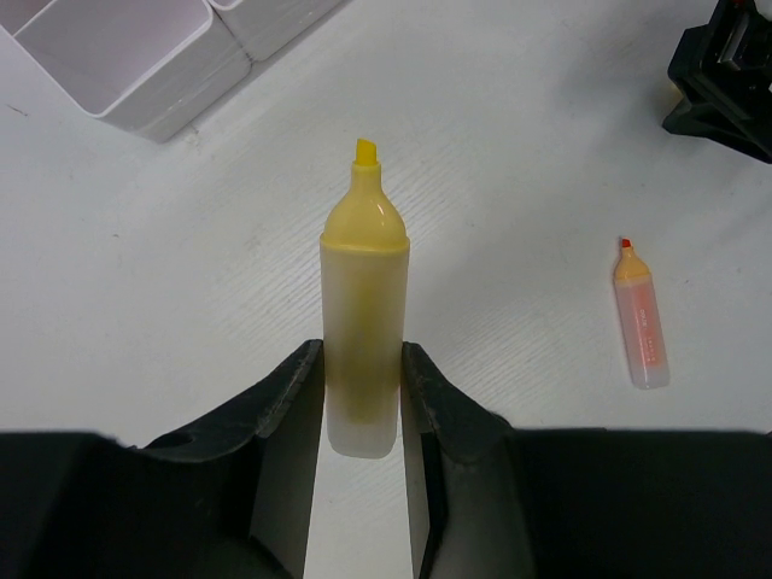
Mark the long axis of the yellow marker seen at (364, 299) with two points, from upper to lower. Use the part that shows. (365, 140) and (364, 457)
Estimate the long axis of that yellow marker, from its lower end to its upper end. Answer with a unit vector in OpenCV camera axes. [0.03, -0.88, -0.47]
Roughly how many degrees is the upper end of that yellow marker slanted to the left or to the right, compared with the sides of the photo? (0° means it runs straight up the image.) 0 deg
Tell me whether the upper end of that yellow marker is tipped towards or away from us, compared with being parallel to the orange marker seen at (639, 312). towards us
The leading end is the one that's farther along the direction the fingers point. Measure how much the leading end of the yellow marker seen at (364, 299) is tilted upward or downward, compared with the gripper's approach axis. 68 deg upward
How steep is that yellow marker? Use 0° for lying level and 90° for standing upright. 25 deg
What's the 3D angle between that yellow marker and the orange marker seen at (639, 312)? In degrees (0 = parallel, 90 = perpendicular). 28 deg
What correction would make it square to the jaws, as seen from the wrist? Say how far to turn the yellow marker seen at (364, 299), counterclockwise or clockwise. turn it 1 deg counterclockwise
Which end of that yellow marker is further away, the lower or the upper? the lower end
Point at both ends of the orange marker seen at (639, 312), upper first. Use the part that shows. (625, 239) and (653, 388)
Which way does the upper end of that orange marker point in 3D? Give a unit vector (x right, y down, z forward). [-0.23, -0.97, -0.06]
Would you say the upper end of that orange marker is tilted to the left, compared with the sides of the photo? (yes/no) yes
